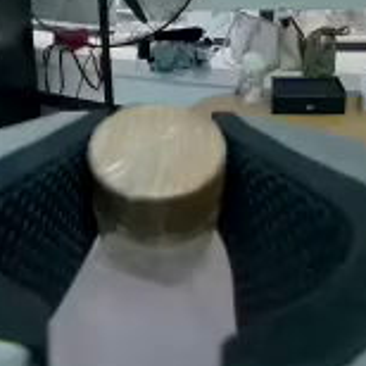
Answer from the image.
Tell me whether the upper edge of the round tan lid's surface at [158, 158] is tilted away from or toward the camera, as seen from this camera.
away

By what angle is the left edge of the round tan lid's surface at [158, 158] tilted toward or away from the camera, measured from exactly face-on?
3 degrees away

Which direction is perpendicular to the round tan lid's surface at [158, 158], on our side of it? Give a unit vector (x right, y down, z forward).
[0.00, -0.33, -0.94]

